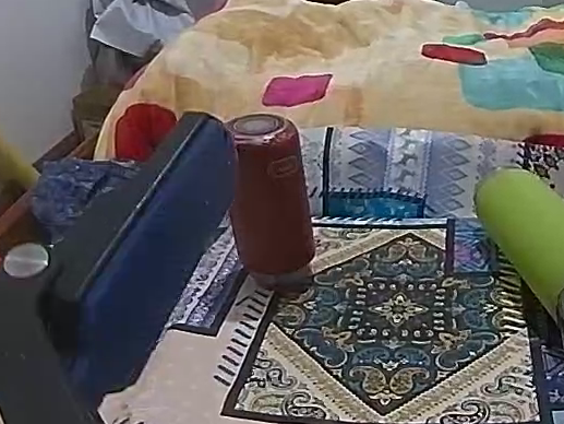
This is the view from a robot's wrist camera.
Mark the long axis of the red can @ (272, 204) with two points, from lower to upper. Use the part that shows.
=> (281, 293) and (266, 113)
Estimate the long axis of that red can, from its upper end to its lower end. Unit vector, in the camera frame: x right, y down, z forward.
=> x=0.04, y=0.89, z=0.46
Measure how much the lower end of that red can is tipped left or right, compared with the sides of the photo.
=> 5 degrees right
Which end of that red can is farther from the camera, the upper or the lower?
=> the lower end
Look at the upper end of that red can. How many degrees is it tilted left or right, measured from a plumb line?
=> 4 degrees right
